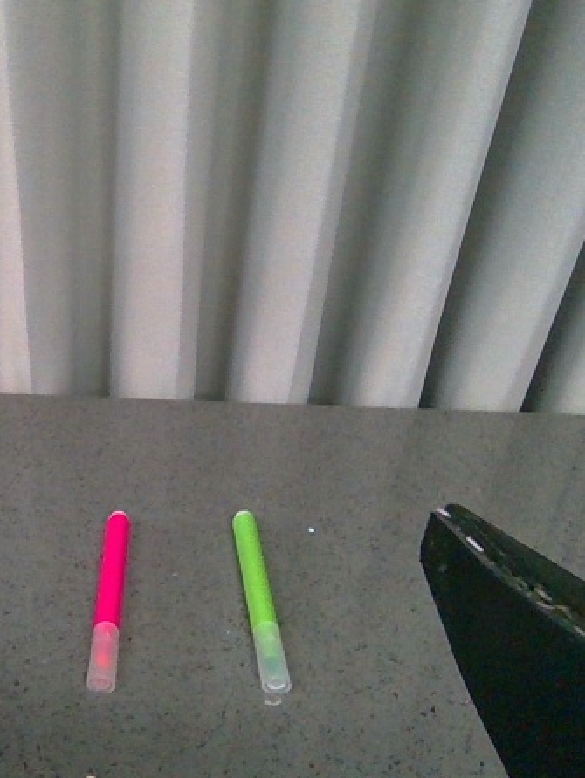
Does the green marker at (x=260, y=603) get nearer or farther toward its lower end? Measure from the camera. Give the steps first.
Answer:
Ends: lower (x=279, y=703); upper (x=241, y=511)
Axis, upper to lower (right, down, forward): (0.19, 0.53, -0.83)
Result: nearer
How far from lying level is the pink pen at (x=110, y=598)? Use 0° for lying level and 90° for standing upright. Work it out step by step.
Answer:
Ends: lower (x=100, y=692); upper (x=119, y=511)
Axis, upper to lower (right, down, forward): (0.13, 0.53, -0.84)
Up: (0.14, -0.86, -0.49)
Result: 1°
